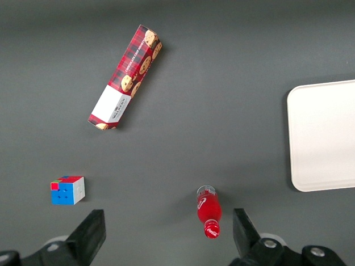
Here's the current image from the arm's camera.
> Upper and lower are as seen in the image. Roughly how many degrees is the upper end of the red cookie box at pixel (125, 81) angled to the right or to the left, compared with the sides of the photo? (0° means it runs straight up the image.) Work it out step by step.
Ends: upper (153, 31); lower (99, 128)
Result: Right by 29°.
